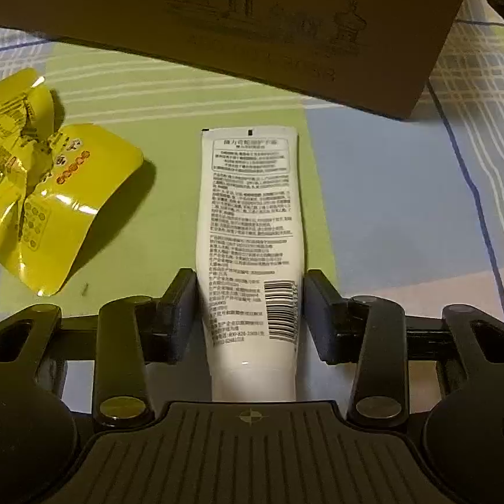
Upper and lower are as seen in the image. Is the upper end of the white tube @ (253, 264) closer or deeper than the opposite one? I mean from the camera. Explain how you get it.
Ends: upper (248, 126); lower (257, 402)
Axis, lower to upper (right, down, forward): [-0.03, -0.89, 0.45]
Result: deeper
